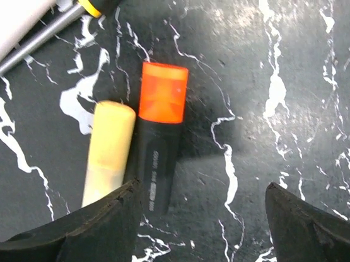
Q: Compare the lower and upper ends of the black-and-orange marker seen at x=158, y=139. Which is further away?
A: Lower.
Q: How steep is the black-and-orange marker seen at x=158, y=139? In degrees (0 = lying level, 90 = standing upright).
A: 4 deg.
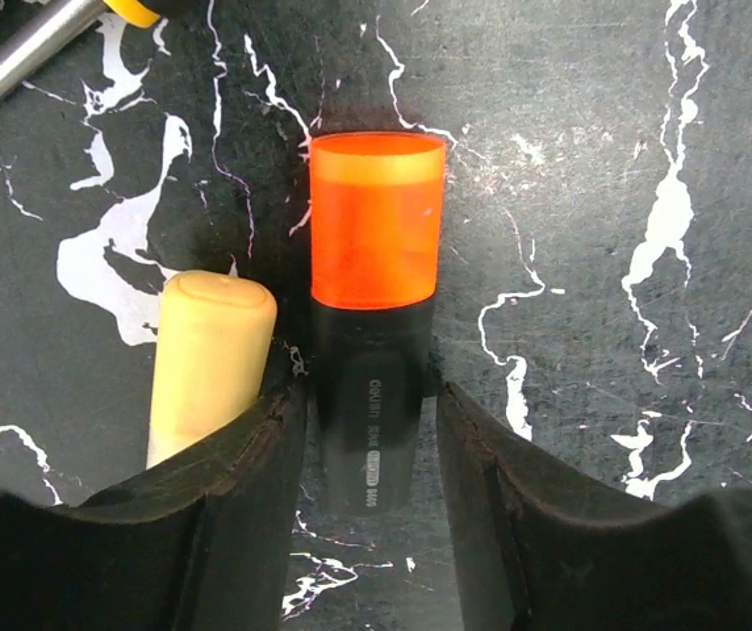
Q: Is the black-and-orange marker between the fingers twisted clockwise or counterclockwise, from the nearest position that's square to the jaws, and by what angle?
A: CW by 1 deg.
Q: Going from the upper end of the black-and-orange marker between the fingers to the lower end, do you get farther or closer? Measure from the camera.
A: Farther.
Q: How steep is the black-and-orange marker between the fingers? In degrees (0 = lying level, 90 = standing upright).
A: 1 deg.
